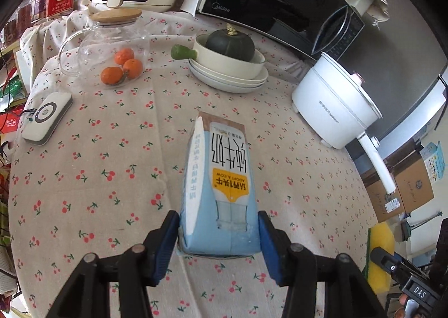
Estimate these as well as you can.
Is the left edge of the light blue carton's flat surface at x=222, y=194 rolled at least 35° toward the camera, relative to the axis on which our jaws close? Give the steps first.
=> Normal (right, down, forward): [0.30, -0.55, -0.77]
Line between the fingertips: [1.00, 0.01, 0.06]
Result: nope
